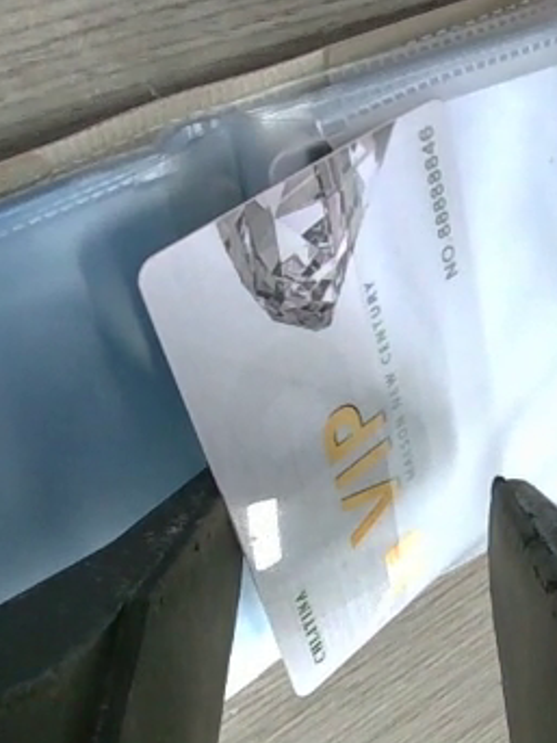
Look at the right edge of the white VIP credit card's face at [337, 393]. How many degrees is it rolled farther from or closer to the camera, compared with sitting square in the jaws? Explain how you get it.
Normal (right, down, forward): x=0.54, y=0.30, z=-0.79
Line between the fingertips: x=0.99, y=0.00, z=-0.10
Result: Farther by 38 degrees.
